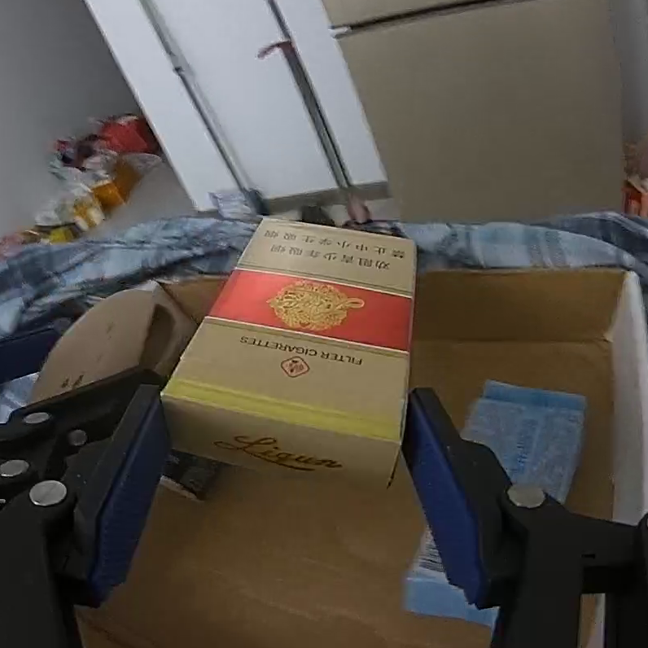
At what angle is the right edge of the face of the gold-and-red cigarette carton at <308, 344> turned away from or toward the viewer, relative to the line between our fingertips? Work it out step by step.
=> Normal (right, down, forward): (0.04, -0.74, -0.67)
Line between the fingertips: (1.00, 0.00, 0.09)
Result: Toward by 1°.
